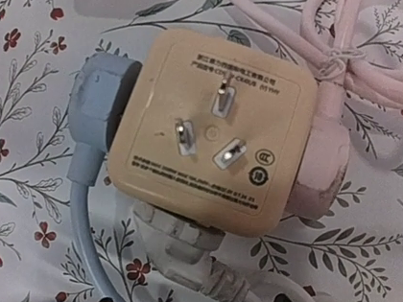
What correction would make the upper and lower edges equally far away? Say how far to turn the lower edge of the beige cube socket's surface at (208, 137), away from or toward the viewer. turn it 7° away from the viewer
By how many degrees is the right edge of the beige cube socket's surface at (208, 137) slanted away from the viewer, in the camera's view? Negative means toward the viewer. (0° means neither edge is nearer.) -2
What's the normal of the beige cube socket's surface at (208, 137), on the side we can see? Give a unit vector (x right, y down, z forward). x=-0.05, y=-0.09, z=-0.99
